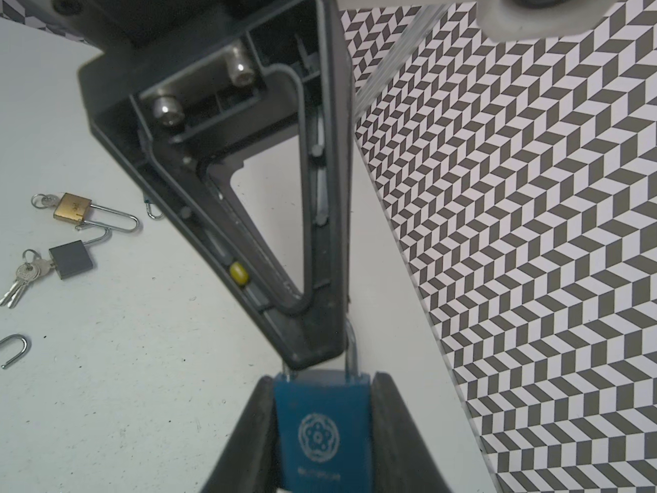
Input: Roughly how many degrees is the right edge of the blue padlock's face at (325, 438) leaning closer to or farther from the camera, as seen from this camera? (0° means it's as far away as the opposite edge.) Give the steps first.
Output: Normal (right, down, forward): x=-0.04, y=0.00, z=-1.00
Result: closer to the camera by 4 deg
